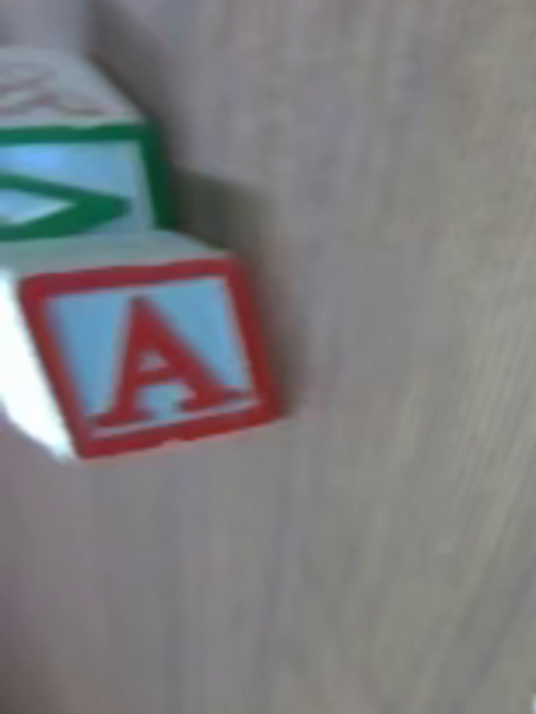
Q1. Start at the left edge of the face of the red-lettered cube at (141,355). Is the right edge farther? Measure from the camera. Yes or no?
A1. yes

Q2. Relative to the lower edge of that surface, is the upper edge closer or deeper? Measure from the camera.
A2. closer

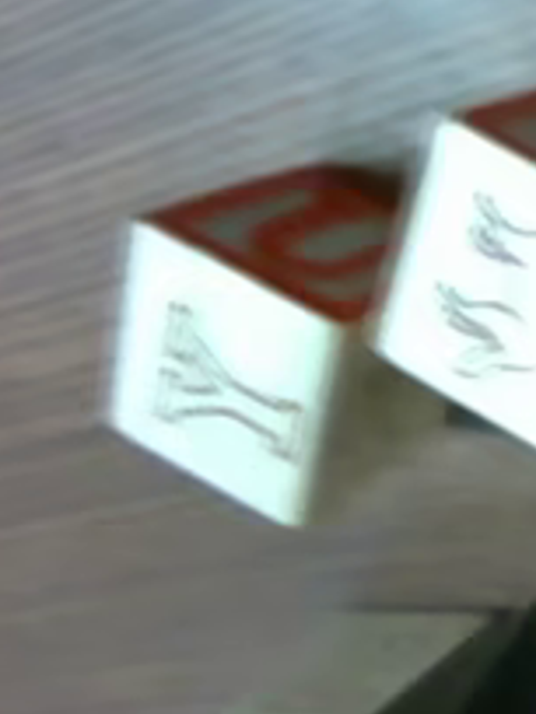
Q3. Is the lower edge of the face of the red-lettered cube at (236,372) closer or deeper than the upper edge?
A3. deeper

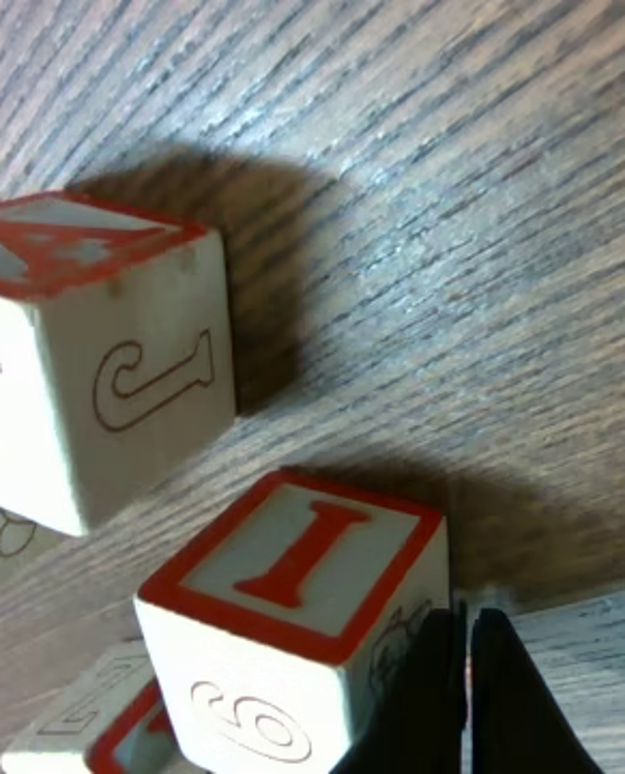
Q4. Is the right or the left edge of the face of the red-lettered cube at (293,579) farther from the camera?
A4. left

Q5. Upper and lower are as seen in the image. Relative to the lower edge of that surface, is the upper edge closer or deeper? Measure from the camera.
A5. deeper

